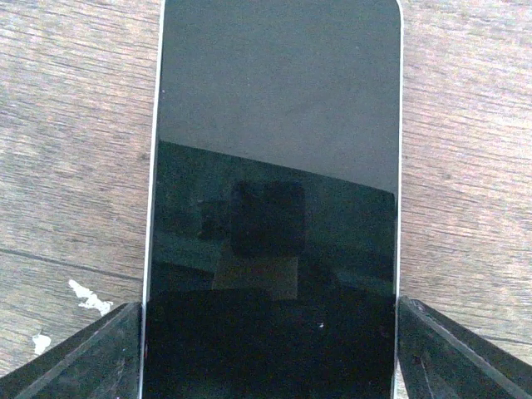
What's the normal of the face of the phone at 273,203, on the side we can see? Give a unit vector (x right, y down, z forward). [0.05, -0.06, -1.00]
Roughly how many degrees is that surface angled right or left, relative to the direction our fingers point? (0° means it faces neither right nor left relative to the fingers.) 5 deg right
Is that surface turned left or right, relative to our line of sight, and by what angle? 4 deg right
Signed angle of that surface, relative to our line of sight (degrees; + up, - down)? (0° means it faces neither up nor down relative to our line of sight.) 3
